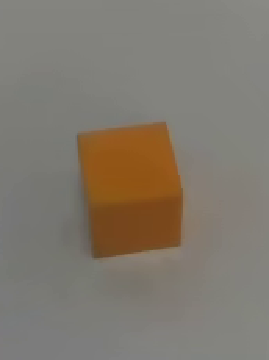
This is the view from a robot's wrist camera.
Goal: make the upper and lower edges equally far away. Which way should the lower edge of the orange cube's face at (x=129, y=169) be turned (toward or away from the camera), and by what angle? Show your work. Normal (right, down, forward): [0.00, -0.64, -0.77]
Result: turn it away from the camera by 40°
